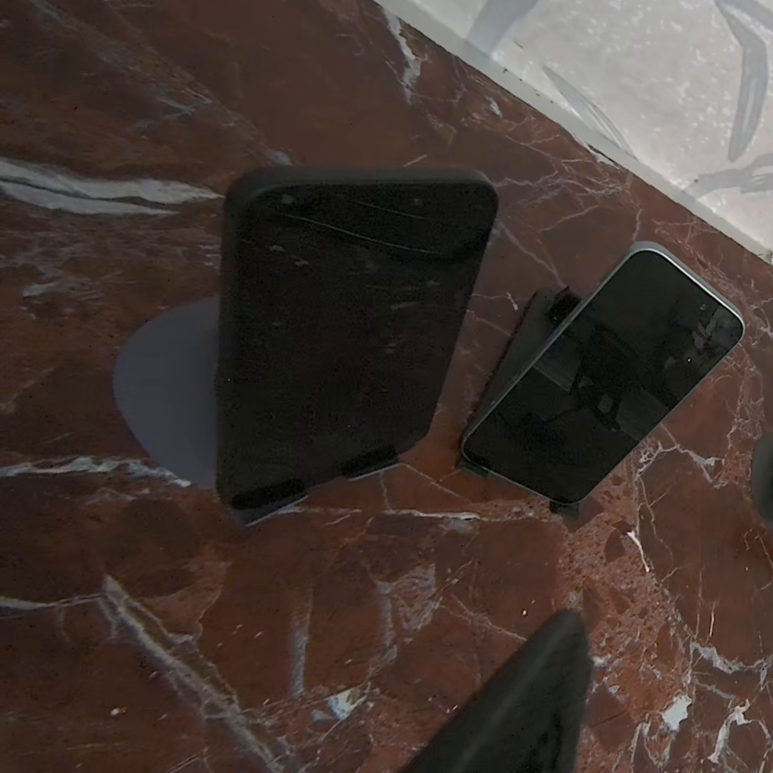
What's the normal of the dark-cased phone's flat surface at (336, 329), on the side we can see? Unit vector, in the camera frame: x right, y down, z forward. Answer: (0.40, 0.75, -0.53)
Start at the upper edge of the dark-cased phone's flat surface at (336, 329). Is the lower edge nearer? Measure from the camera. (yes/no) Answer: No
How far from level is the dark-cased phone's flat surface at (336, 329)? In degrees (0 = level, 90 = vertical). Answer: 69°
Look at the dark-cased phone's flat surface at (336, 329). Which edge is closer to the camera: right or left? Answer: The left edge
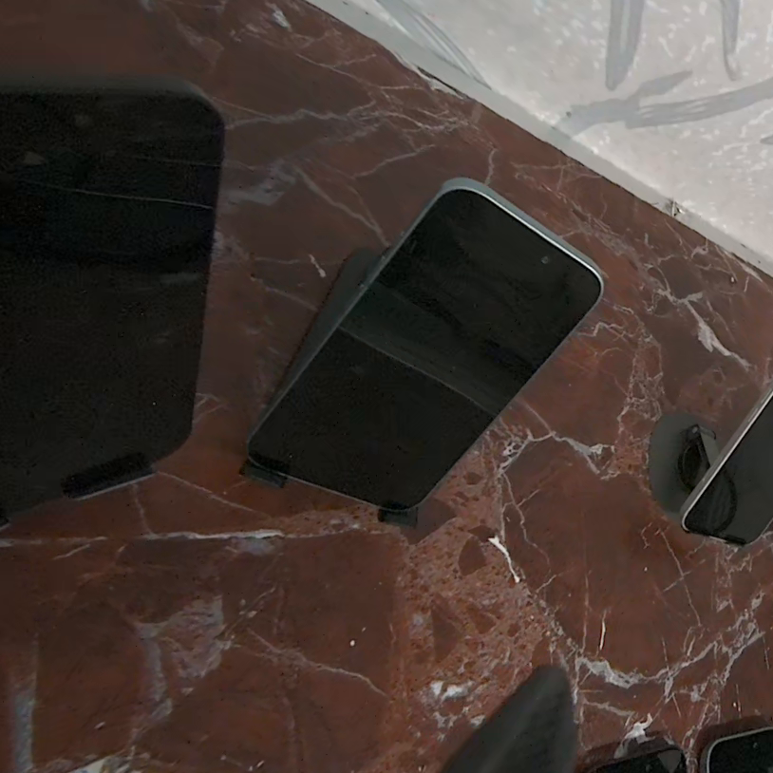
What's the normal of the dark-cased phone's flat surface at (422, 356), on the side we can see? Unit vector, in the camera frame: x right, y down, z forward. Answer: (-0.13, 0.61, -0.79)
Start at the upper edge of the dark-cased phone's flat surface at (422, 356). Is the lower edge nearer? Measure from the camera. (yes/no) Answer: No
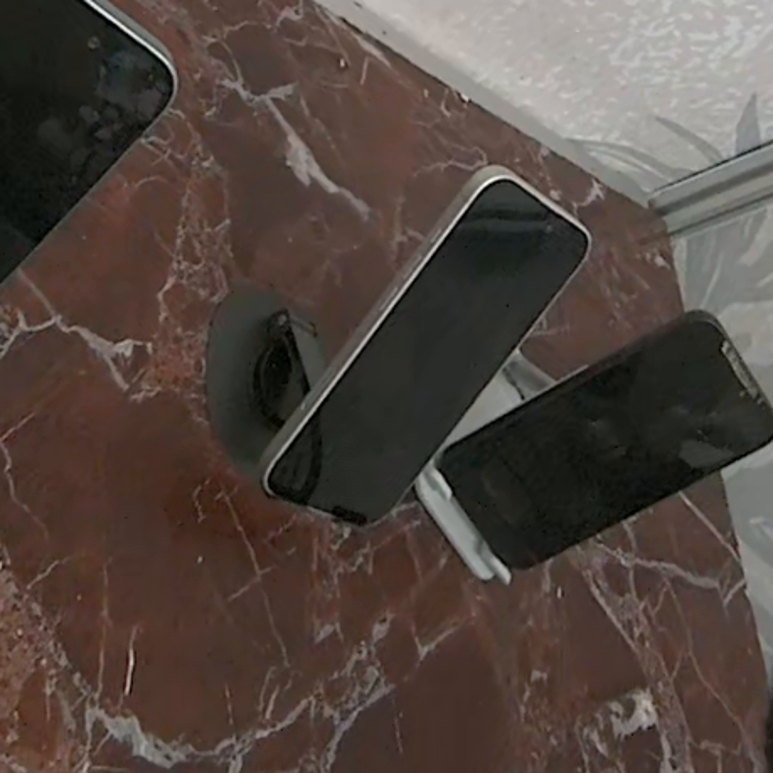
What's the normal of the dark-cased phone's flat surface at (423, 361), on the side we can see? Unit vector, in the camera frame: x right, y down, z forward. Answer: (0.44, 0.62, -0.65)
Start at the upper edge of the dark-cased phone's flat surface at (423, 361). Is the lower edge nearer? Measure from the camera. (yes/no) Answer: No
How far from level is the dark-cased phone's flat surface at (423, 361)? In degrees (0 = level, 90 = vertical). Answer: 56°
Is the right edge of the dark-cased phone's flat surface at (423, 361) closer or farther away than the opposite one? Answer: Farther away
